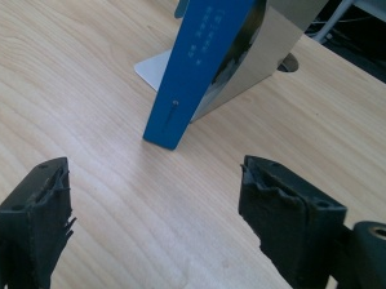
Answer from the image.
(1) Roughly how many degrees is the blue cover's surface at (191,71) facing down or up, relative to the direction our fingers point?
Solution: down by 35°
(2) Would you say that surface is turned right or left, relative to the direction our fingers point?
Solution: left
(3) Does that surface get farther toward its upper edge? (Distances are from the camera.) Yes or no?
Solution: no
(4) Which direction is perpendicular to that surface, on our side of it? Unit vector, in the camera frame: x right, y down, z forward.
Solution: (-0.21, 0.73, -0.65)
